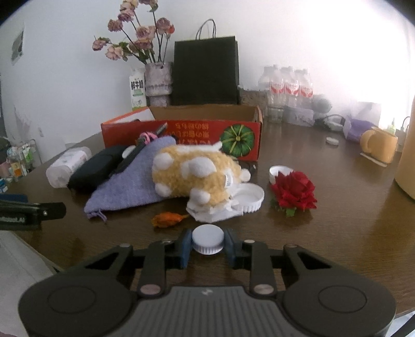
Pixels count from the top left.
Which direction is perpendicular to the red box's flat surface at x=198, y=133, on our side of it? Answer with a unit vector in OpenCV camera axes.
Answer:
[-0.18, 0.48, -0.86]
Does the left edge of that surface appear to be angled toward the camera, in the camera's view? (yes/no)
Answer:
no
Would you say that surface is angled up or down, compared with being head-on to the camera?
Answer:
down
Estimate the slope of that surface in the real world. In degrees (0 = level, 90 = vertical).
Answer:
88°
